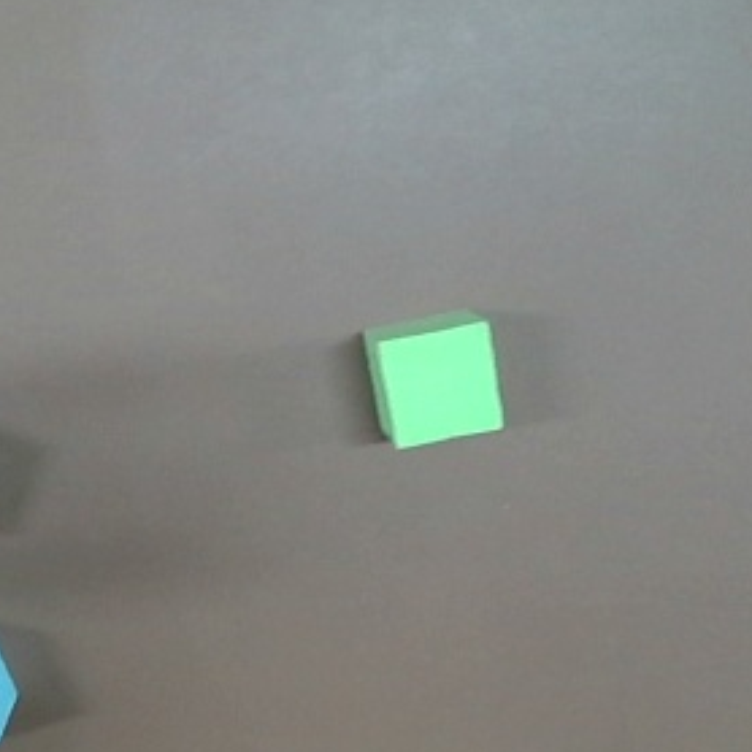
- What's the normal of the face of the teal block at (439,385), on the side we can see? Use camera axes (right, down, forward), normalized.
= (0.09, 0.17, -0.98)
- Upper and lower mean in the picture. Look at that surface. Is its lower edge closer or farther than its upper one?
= farther
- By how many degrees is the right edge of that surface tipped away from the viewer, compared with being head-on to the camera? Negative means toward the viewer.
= 8
